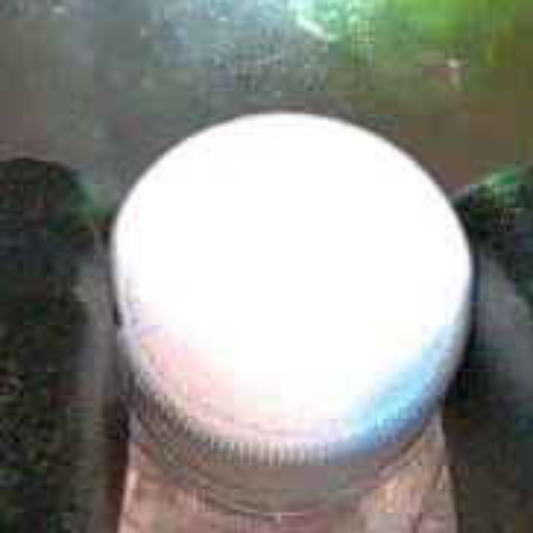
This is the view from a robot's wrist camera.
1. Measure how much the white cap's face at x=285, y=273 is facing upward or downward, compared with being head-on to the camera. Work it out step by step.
Normal (right, down, forward): (0.03, -0.40, -0.92)
Result: up by 23°
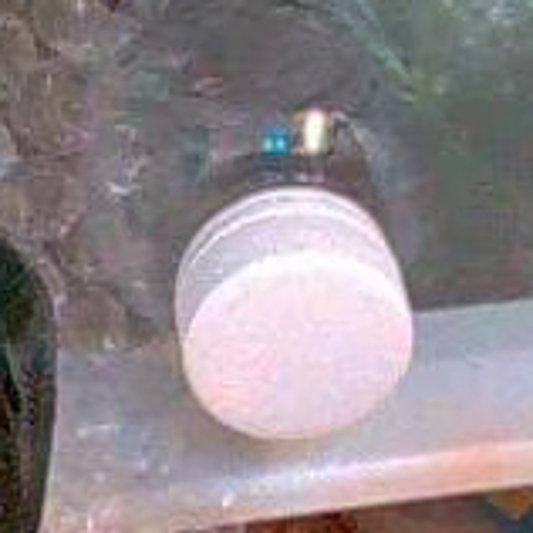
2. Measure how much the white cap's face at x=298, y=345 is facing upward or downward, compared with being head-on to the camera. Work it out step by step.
Normal (right, down, forward): (0.25, 0.13, -0.96)
Result: down by 11°
